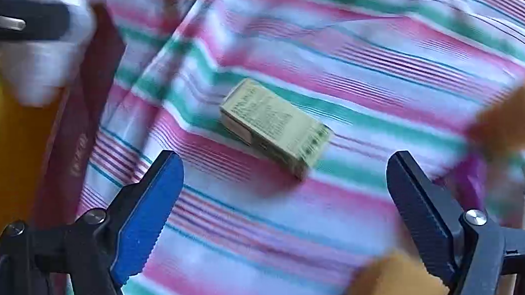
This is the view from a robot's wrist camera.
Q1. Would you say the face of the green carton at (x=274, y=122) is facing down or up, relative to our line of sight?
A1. Up.

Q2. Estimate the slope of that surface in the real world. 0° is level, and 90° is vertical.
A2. 5 degrees.

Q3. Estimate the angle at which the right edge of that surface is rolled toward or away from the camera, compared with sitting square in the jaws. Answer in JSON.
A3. {"direction": "toward", "degrees": 2}

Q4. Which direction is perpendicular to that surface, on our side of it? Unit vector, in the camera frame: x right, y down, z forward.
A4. [-0.09, -0.36, -0.93]

